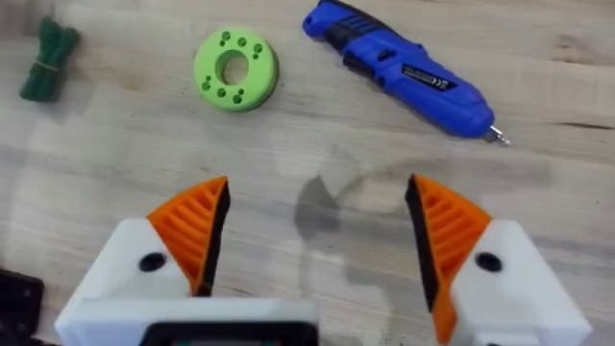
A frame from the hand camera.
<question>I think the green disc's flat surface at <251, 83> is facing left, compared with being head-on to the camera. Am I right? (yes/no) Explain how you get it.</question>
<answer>Normal (right, down, forward): [-0.17, -0.01, -0.98]
Result: Yes</answer>
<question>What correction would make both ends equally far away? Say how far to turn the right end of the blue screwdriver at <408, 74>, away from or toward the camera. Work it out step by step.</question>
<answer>Ends: right <509, 145>; left <312, 6>
Axis, left to right (right, down, forward): [0.75, 0.63, -0.20]
Result: Turn it 10 deg away from the camera</answer>
